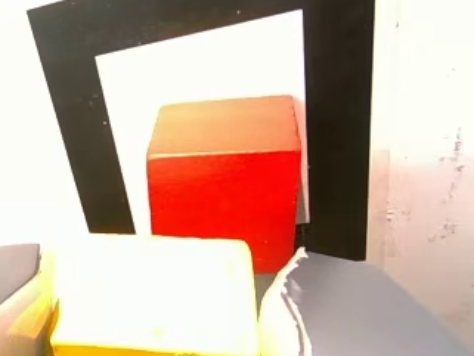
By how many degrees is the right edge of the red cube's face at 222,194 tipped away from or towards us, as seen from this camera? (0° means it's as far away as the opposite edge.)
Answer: 0 degrees
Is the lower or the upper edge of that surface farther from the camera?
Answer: lower
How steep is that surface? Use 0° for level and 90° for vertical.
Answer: 2 degrees
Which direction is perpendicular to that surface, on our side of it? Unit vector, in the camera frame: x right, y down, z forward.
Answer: [0.02, 0.42, -0.91]
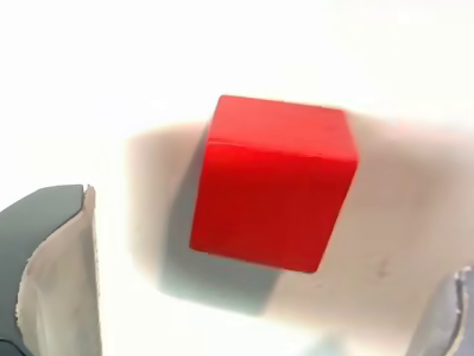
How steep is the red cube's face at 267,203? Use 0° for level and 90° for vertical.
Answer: 2 degrees
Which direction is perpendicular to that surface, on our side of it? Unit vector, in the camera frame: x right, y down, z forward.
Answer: [-0.08, 0.45, -0.89]
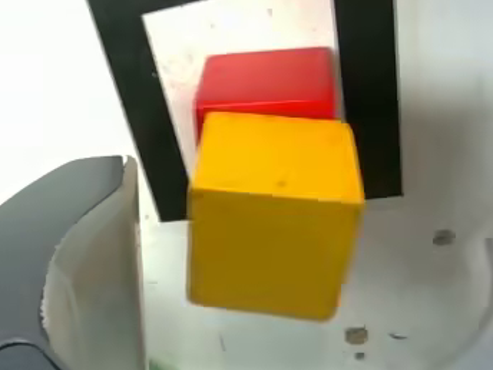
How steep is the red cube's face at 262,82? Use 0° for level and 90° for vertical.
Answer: 89 degrees
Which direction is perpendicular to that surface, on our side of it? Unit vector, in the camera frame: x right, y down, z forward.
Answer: [-0.04, -0.82, -0.57]
